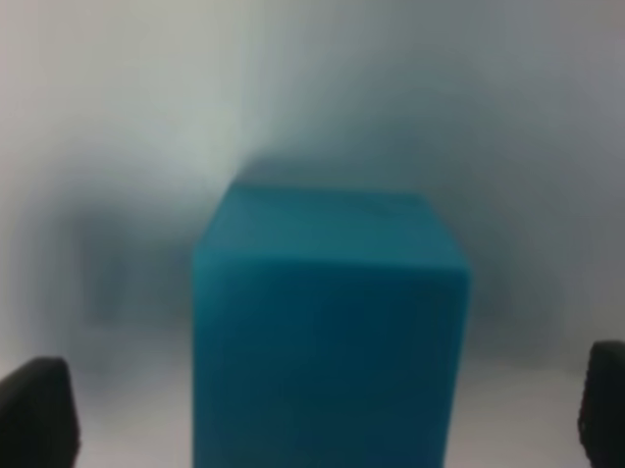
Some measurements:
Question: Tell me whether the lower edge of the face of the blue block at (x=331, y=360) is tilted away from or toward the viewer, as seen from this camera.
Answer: away

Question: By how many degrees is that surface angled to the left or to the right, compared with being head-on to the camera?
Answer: 3° right

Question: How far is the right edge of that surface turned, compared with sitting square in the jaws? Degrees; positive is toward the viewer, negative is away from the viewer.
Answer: 2

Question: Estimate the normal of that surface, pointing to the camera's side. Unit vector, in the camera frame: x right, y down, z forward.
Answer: x=0.01, y=0.28, z=-0.96

